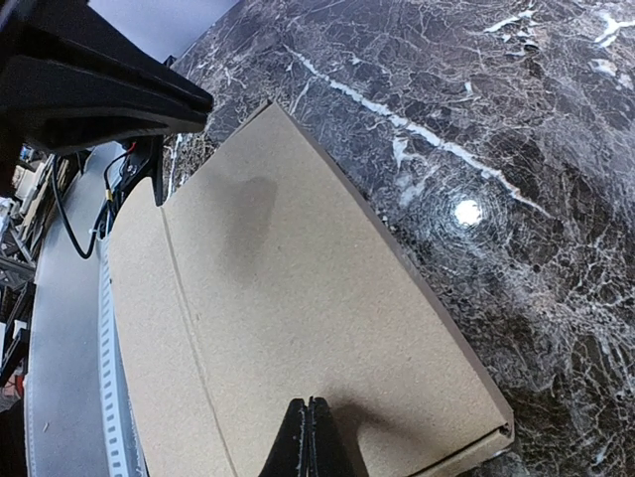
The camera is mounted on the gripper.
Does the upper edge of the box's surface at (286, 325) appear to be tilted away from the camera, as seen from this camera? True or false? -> True.
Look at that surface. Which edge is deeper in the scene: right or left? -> Left.
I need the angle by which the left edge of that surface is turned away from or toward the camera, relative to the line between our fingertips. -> 29° away.
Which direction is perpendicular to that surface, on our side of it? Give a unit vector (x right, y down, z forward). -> (-0.47, -0.35, -0.81)
